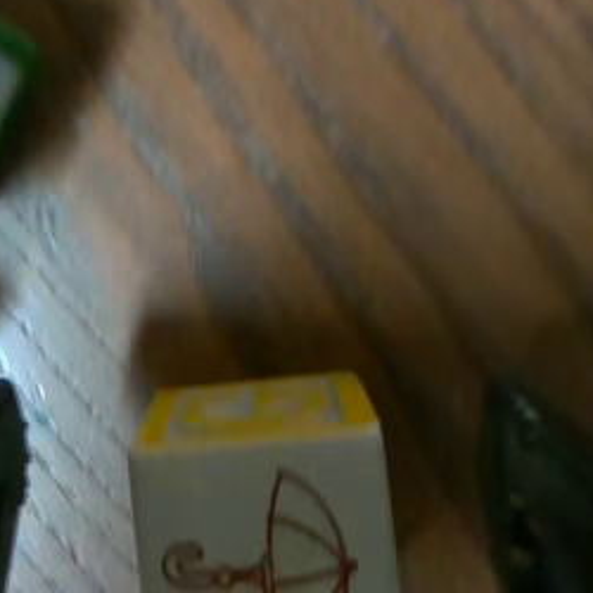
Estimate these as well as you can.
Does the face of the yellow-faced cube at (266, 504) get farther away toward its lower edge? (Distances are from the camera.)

Yes

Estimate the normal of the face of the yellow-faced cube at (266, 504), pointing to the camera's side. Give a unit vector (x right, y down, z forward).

x=0.05, y=0.11, z=-0.99

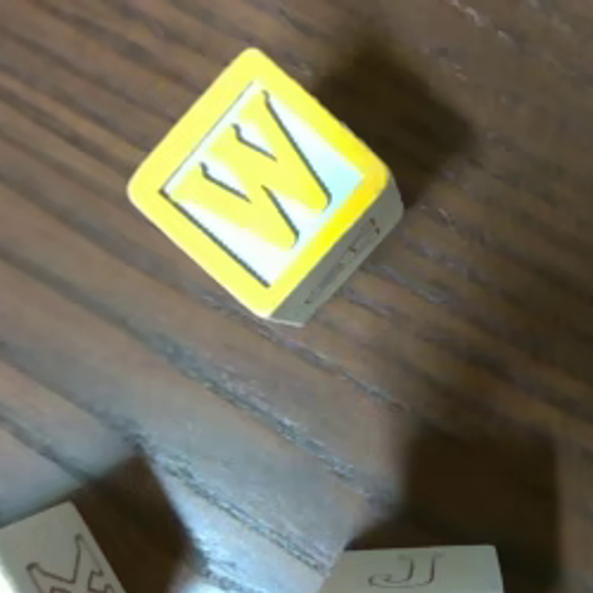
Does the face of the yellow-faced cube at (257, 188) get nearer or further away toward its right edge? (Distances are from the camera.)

Nearer

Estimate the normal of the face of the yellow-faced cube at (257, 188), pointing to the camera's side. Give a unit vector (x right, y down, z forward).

x=-0.19, y=-0.07, z=-0.98

